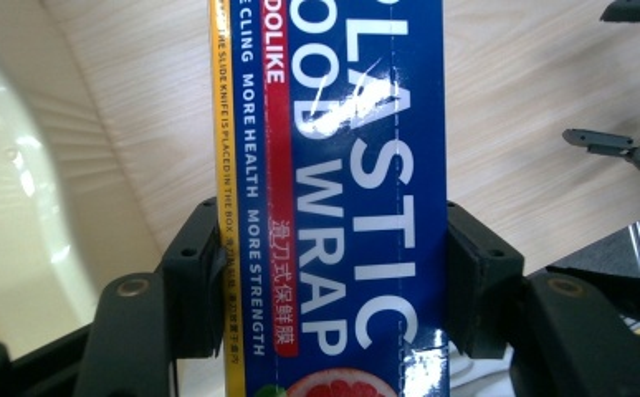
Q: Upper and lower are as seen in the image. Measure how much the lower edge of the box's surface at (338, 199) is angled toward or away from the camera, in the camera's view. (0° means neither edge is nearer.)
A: 0°
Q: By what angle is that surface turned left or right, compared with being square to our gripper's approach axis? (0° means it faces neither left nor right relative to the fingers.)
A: Right by 3°
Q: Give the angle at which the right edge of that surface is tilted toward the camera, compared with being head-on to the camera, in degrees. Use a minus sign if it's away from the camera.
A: -11
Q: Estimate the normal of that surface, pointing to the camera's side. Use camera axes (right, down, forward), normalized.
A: (0.14, 0.00, -0.99)
